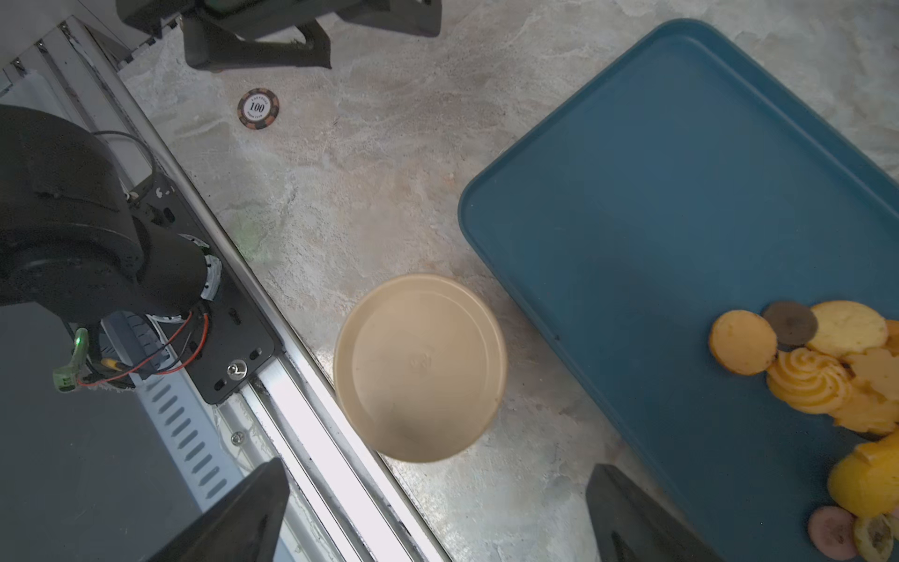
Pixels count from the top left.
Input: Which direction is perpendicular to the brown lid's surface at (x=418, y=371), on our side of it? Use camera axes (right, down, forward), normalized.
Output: [-0.03, -0.21, -0.98]
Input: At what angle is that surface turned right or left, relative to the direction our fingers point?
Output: Left by 5°
